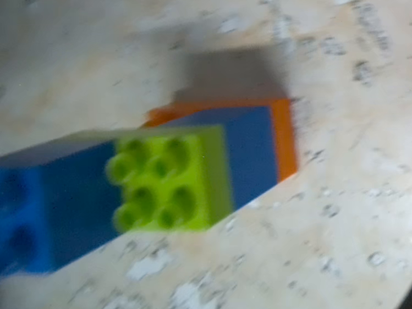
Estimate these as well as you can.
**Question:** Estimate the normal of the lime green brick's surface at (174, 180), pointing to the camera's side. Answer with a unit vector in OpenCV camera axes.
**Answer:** x=-0.71, y=0.35, z=-0.62

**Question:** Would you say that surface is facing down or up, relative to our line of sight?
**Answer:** down

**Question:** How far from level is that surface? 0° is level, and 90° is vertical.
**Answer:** 3°

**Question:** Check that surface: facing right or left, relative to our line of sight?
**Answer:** left

